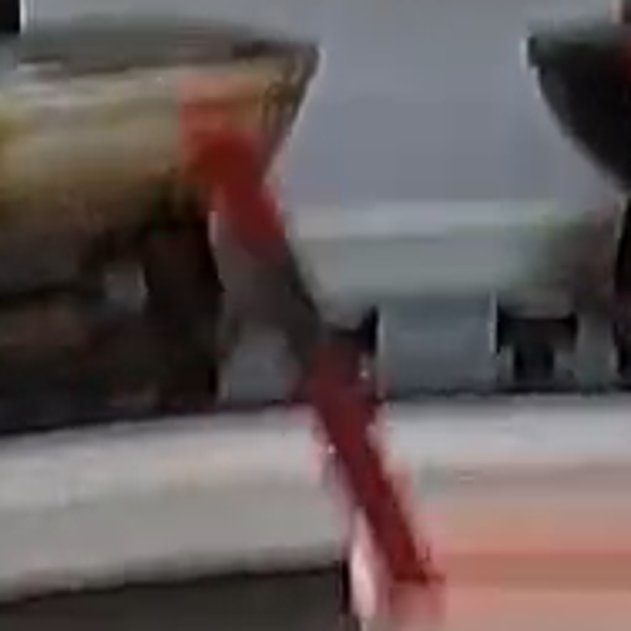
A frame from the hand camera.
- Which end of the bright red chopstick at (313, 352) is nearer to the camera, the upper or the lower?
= Upper
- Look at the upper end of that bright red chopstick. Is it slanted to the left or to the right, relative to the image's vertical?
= Left
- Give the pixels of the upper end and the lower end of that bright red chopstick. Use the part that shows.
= (203, 110) and (422, 597)
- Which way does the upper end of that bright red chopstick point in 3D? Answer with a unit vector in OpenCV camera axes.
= (-0.37, -0.86, -0.34)
